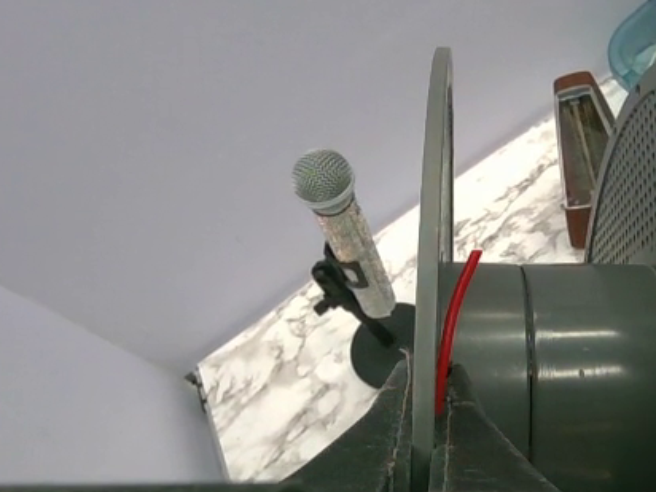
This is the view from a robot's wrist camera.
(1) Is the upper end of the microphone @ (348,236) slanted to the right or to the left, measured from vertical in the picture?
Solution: Left.
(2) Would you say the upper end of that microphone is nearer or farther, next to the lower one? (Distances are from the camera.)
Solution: Nearer.
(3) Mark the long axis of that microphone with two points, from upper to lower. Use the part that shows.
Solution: (310,151) and (385,317)
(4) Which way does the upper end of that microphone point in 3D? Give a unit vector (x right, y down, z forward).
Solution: (-0.29, -0.58, -0.76)
